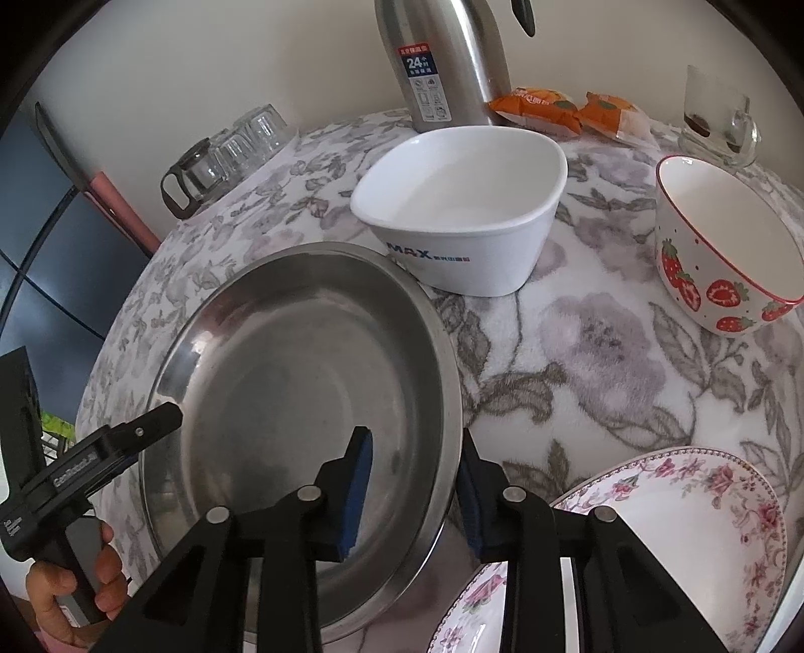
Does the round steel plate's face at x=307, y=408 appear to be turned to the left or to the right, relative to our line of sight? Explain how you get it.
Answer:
Normal (right, down, forward): [-0.32, -0.50, -0.81]
Result: Left.
